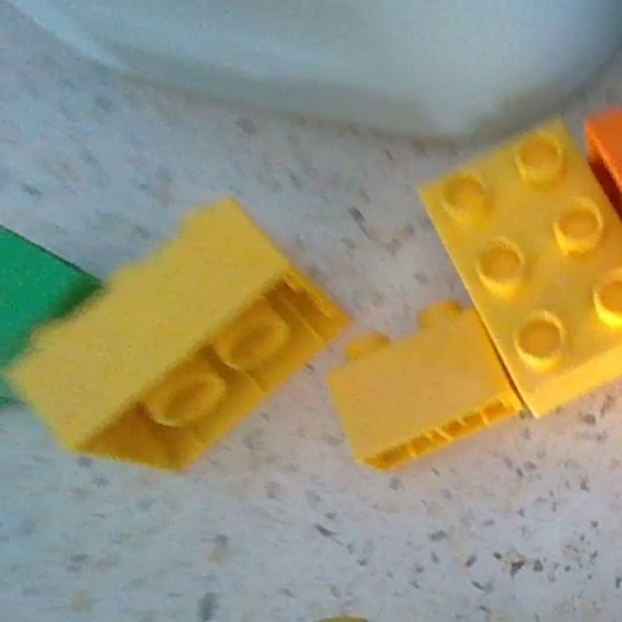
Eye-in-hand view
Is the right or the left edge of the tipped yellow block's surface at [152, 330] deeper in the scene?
The left edge
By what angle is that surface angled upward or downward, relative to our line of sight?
Upward by 20 degrees
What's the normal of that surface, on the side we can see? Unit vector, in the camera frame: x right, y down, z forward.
x=-0.39, y=-0.32, z=-0.86
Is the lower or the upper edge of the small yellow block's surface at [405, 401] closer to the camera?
The lower edge
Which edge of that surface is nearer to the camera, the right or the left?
The right edge
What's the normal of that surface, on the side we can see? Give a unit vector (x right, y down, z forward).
x=-0.47, y=-0.26, z=-0.84
